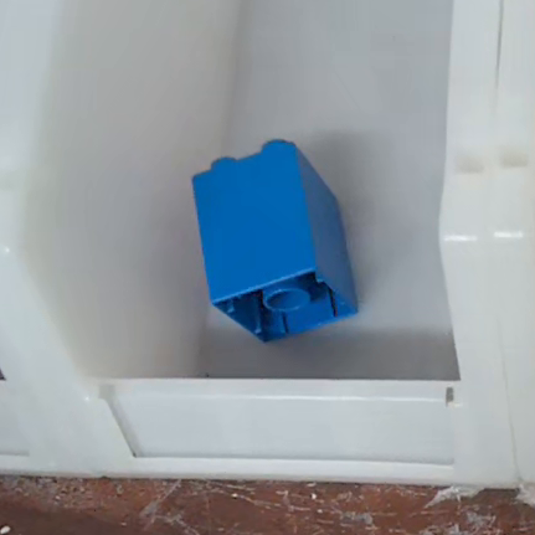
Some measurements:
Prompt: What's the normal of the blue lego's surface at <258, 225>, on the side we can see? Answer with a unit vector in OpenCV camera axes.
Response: [-0.42, -0.39, -0.82]

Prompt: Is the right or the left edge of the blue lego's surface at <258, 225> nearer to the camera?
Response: the right edge

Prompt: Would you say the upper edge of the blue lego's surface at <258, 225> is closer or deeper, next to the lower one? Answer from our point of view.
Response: deeper

